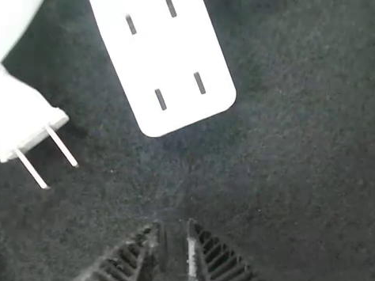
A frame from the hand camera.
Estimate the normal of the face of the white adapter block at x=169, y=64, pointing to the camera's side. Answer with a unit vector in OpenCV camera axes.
x=-0.13, y=0.24, z=-0.96

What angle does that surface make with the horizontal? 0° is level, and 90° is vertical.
10°

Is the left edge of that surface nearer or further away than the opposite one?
further away

